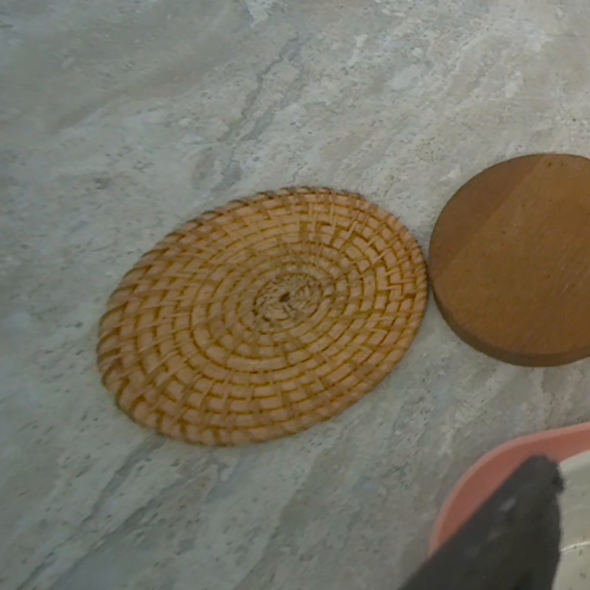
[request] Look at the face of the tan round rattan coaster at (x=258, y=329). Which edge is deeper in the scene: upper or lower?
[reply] The upper edge.
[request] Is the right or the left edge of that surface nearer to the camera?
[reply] The right edge.
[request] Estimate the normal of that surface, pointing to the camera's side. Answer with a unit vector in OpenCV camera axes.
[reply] x=-0.19, y=-0.45, z=-0.87
